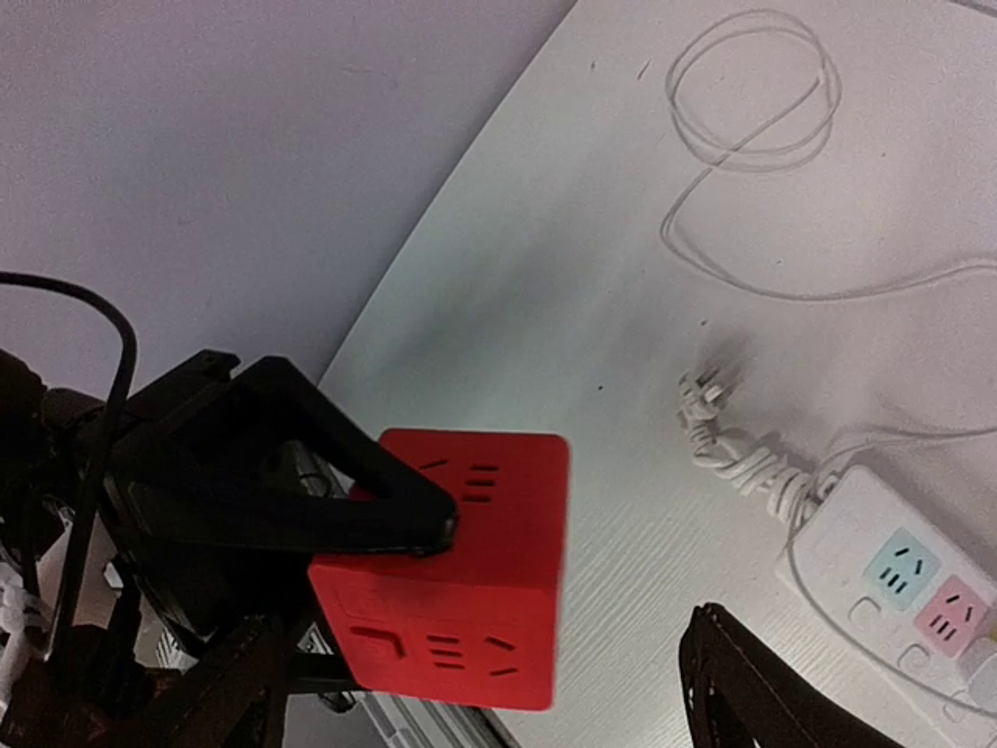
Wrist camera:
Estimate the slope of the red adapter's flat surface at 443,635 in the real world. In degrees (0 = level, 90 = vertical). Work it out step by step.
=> Normal (right, down, forward): x=-0.15, y=0.45, z=-0.88
Up: x=-0.60, y=-0.24, z=-0.77
Result: 49 degrees
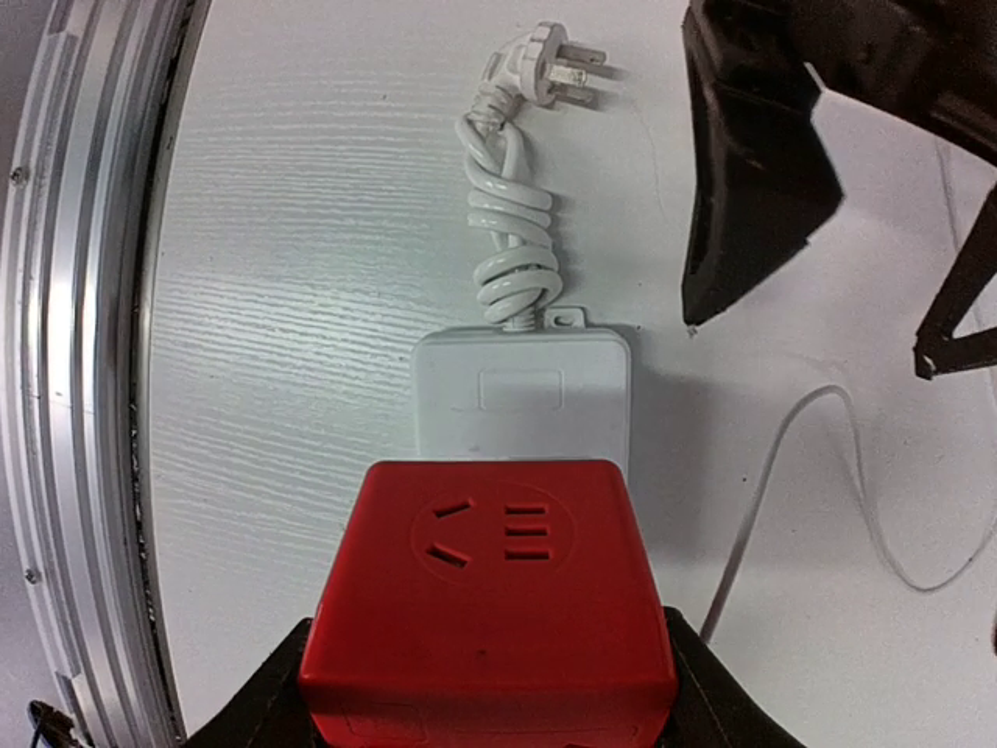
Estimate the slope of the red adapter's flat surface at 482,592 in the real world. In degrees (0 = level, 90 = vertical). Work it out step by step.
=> Normal (right, down, forward): x=0.01, y=-0.91, z=-0.41
Up: x=-0.04, y=0.14, z=-0.99
Result: 74 degrees
